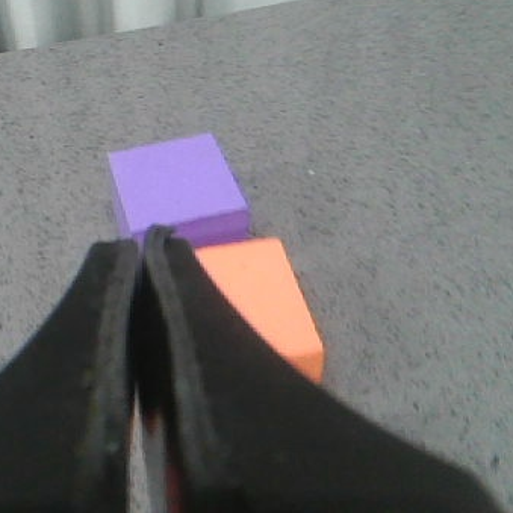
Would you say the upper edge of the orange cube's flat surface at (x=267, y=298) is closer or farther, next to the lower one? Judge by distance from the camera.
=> farther
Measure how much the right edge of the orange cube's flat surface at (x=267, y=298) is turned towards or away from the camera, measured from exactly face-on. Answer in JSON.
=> {"direction": "away", "degrees": 4}
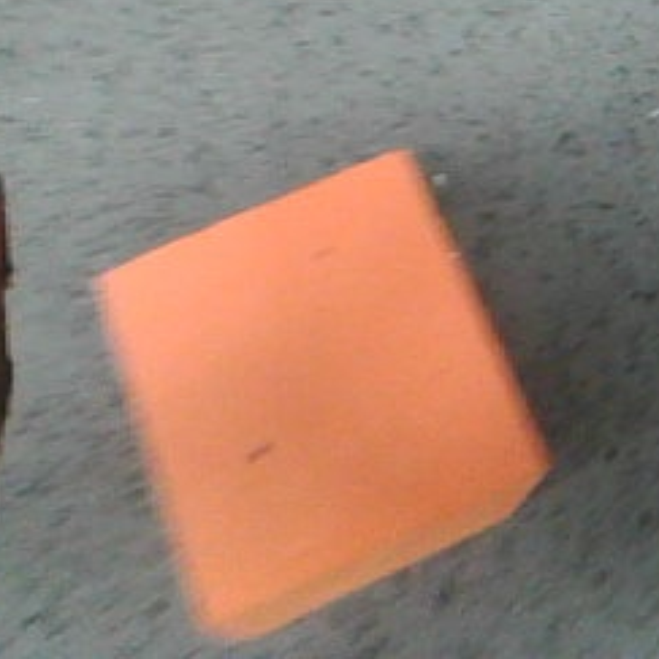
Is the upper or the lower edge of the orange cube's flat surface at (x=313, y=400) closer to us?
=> the lower edge
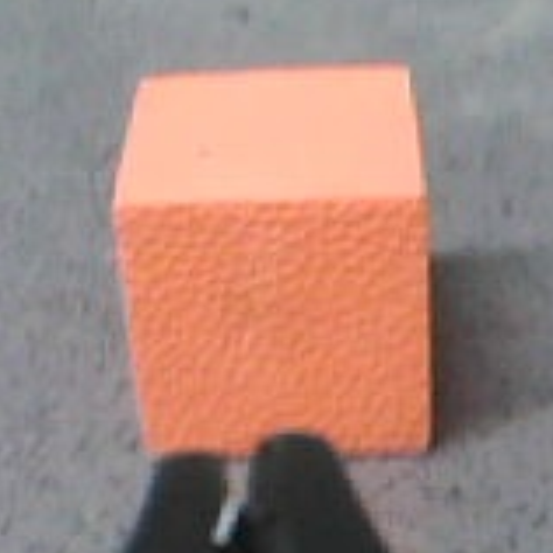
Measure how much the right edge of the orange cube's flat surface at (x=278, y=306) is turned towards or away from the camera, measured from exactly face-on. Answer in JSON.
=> {"direction": "towards", "degrees": 2}
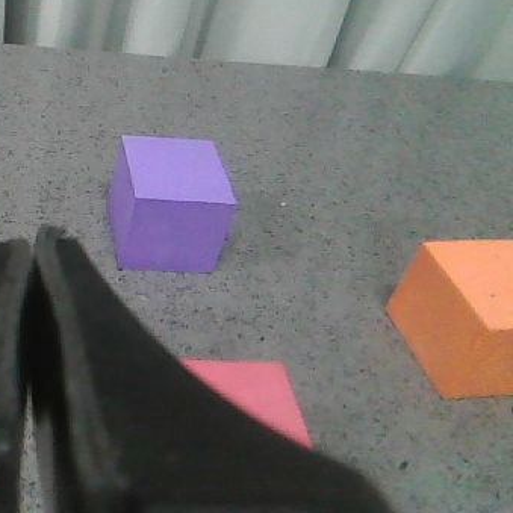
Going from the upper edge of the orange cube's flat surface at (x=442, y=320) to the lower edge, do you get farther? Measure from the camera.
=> yes
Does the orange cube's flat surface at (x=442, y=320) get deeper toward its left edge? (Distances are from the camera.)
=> yes
